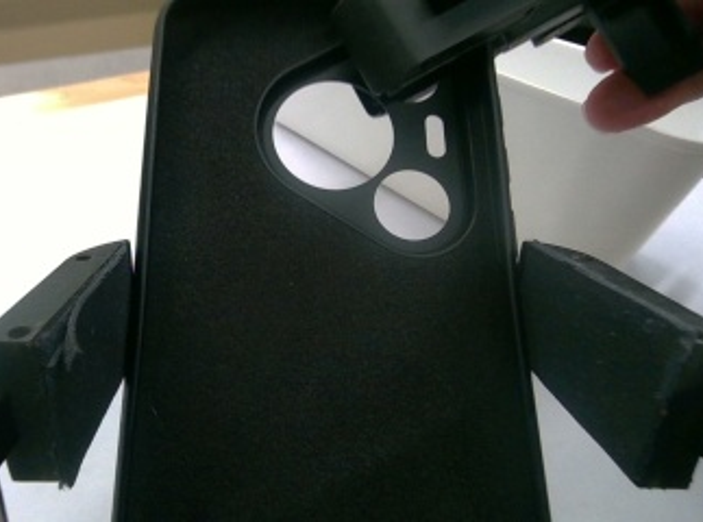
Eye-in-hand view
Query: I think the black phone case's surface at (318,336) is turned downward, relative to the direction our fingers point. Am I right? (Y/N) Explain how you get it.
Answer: Normal (right, down, forward): [0.17, -0.28, -0.95]
Fingers: [-0.15, -0.30, 0.94]
Result: N
